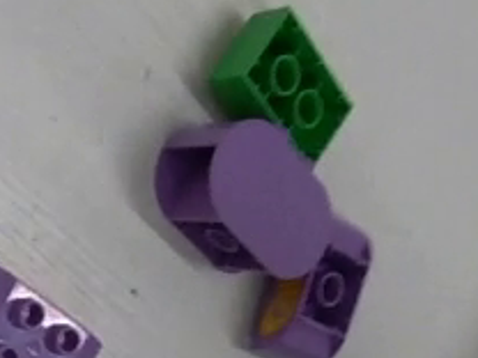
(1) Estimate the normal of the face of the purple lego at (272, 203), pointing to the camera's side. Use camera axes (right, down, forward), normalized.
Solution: x=0.67, y=-0.01, z=-0.74
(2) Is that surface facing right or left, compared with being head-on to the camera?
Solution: right
